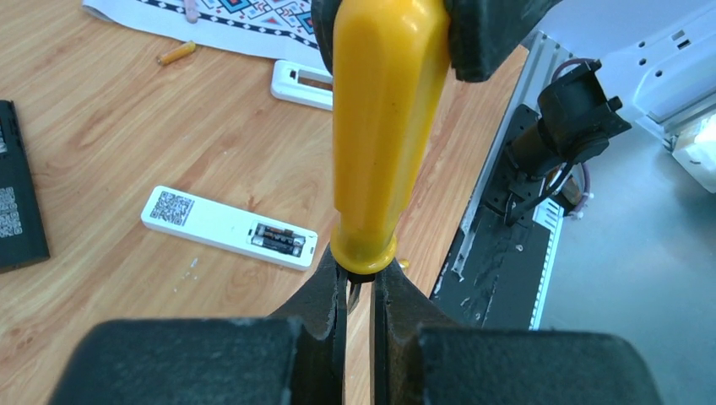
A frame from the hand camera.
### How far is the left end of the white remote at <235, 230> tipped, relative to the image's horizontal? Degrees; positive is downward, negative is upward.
-17

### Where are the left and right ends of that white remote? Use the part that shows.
<146, 202> and <314, 254>

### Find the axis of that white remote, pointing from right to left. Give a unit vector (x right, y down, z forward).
[-0.92, -0.33, -0.21]

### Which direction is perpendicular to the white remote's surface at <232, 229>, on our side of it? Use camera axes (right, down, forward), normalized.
[0.33, -0.38, -0.87]

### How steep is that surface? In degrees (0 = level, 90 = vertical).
1 degree

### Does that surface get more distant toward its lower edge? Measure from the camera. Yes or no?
no

